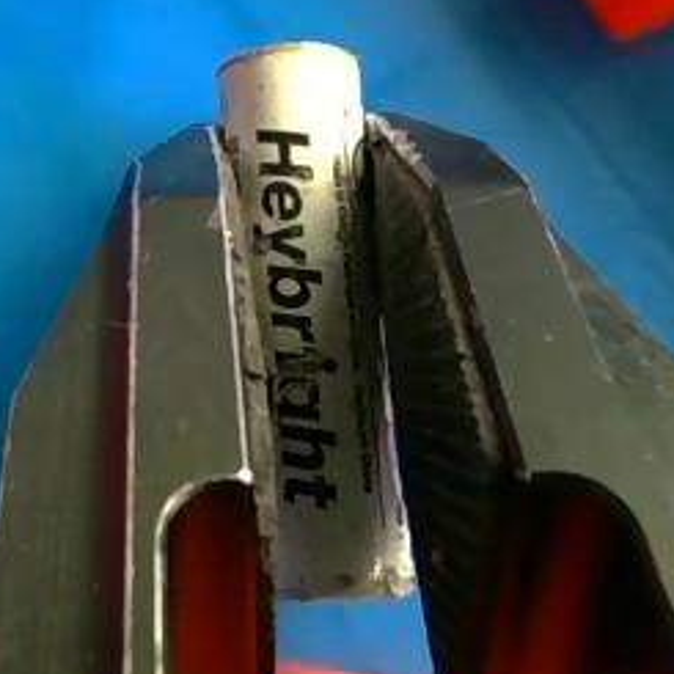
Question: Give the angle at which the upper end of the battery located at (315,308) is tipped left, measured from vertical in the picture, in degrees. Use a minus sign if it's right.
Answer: 6

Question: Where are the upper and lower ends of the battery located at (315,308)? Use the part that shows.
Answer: (288,43) and (345,596)

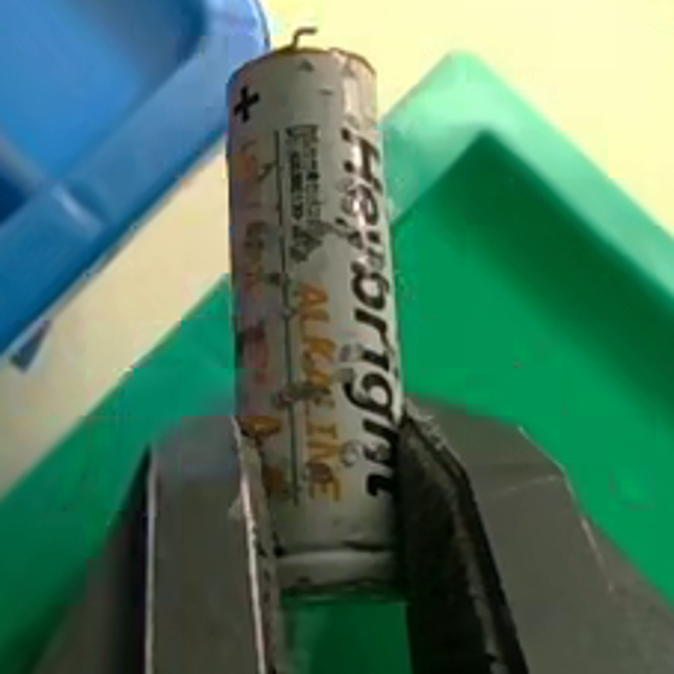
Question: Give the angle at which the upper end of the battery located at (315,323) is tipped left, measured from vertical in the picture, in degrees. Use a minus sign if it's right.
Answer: 3

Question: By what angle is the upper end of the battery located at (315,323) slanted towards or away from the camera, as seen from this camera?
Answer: away from the camera by 30 deg

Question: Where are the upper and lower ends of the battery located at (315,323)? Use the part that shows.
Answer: (299,45) and (329,598)

